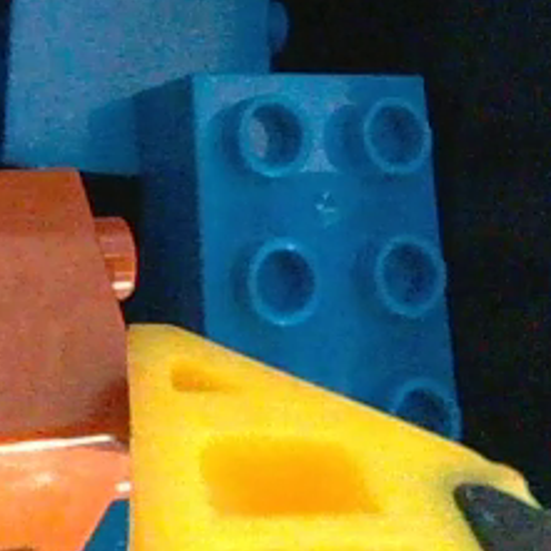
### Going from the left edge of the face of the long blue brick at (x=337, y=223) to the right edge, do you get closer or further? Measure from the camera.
further

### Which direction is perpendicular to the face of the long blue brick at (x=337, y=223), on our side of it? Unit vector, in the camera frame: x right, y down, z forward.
[0.43, 0.01, -0.90]

